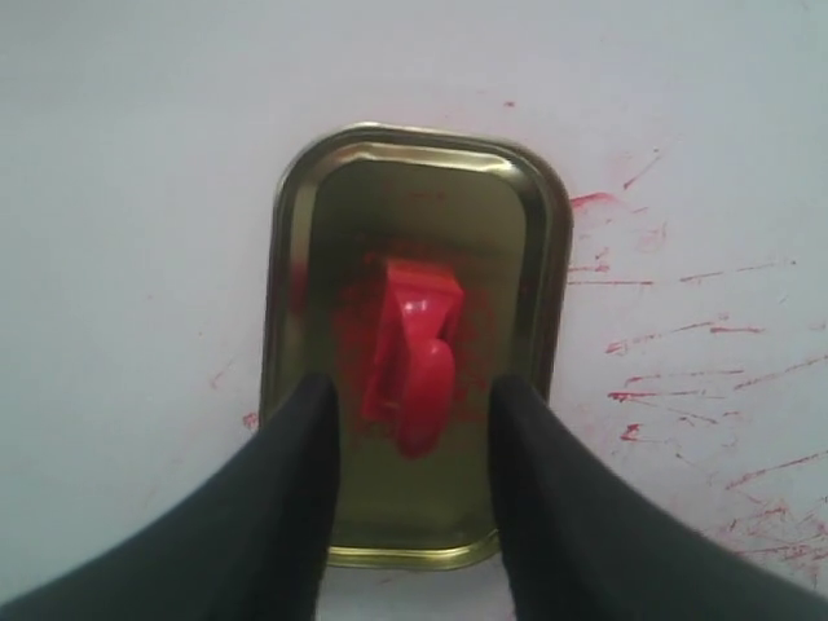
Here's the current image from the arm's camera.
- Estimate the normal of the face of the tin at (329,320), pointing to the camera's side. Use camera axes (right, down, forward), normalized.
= x=0.08, y=0.22, z=-0.97
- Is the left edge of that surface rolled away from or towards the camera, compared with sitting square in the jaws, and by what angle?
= towards by 4°
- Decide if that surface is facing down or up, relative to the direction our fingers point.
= up
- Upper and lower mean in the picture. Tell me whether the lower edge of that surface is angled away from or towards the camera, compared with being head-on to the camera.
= away
